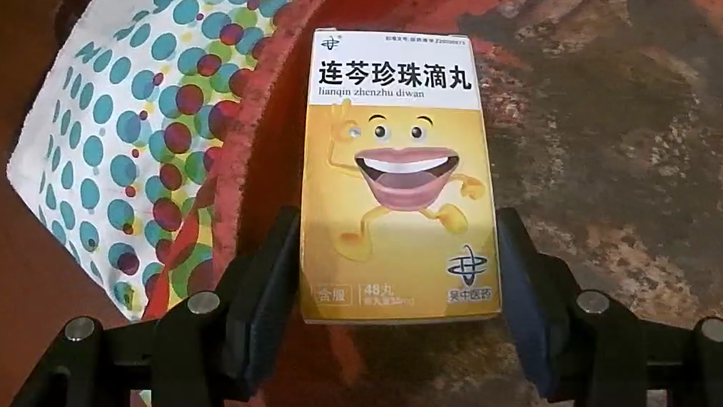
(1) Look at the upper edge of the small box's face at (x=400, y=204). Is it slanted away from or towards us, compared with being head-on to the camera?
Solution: Away
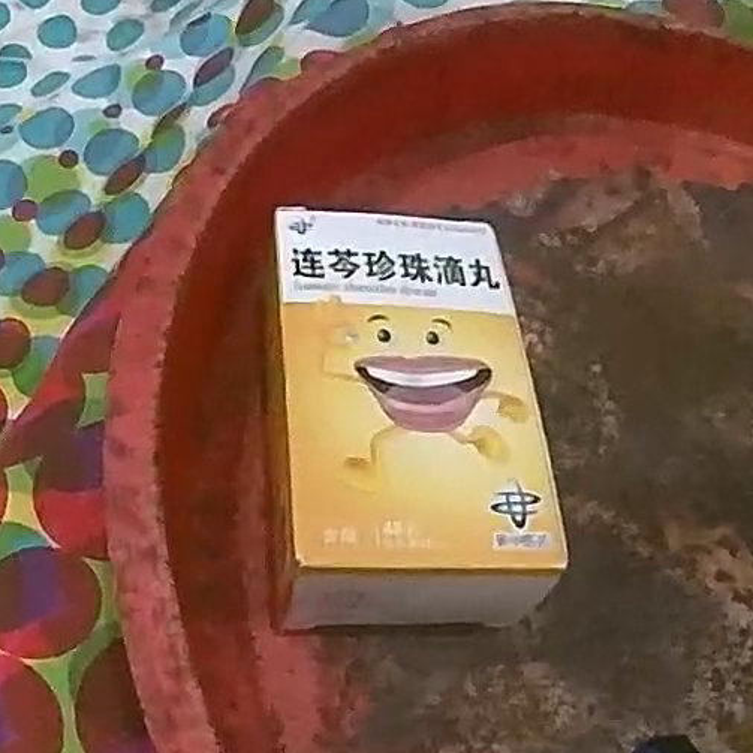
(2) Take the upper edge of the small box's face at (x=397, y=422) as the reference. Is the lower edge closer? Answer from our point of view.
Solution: Yes
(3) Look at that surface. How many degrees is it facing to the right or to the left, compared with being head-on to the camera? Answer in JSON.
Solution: {"direction": "right", "degrees": 15}
